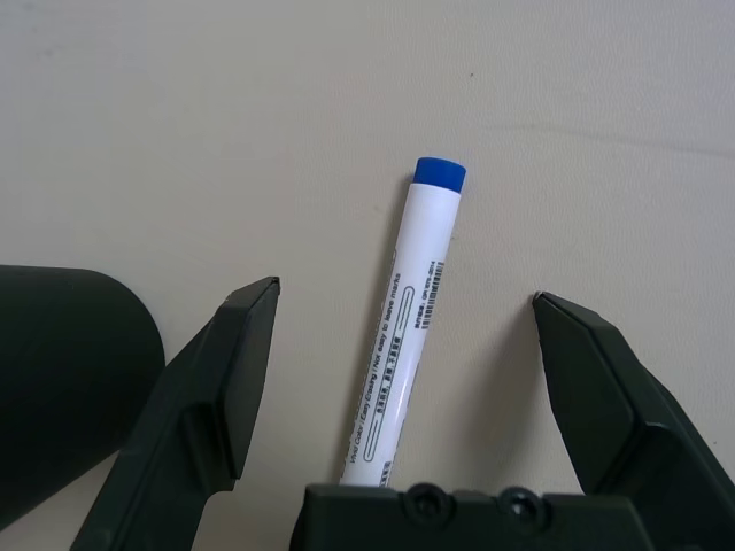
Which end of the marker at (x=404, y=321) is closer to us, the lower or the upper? Upper
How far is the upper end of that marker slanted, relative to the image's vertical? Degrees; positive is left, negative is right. -14
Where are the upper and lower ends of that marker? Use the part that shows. (x=443, y=160) and (x=362, y=489)
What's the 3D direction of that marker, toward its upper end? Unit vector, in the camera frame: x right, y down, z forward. [0.23, -0.97, -0.08]
